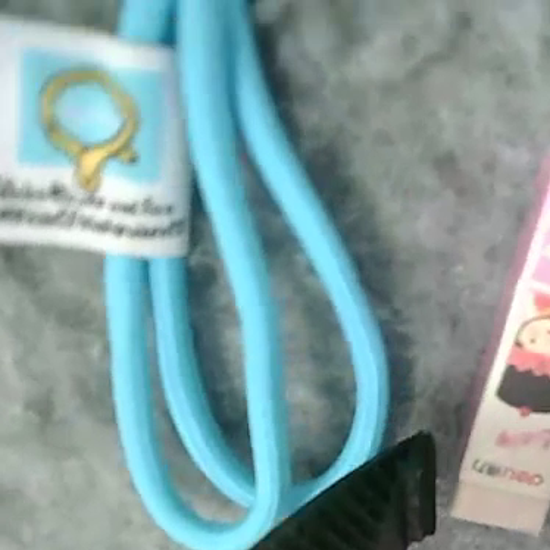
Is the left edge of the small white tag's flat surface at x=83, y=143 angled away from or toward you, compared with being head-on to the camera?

away

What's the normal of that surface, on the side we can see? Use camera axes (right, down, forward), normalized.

[-0.19, 0.28, -0.94]

